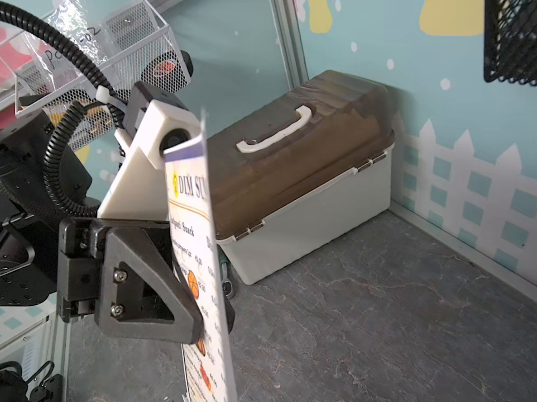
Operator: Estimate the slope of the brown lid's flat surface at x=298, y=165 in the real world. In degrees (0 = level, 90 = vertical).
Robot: 81 deg.
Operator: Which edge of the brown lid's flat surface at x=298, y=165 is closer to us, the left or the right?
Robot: The left edge.
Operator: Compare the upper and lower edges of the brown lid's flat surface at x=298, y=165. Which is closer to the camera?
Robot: The upper edge.
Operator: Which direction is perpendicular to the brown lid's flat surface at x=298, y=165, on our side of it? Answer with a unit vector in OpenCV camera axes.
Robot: [0.34, 0.32, -0.89]
